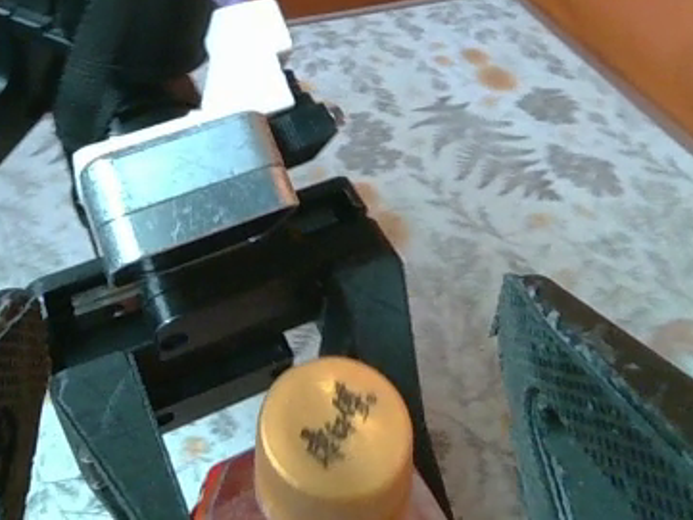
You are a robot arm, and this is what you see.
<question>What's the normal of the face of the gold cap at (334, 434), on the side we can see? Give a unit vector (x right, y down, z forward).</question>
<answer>(0.08, -0.54, -0.84)</answer>
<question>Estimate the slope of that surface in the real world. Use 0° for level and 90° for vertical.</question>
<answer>7 degrees</answer>
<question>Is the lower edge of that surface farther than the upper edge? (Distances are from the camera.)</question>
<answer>no</answer>
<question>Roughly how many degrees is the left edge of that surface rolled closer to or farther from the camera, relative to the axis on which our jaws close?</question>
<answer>1 degree closer</answer>
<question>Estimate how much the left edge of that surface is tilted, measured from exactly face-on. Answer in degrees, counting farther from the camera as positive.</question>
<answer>-5</answer>
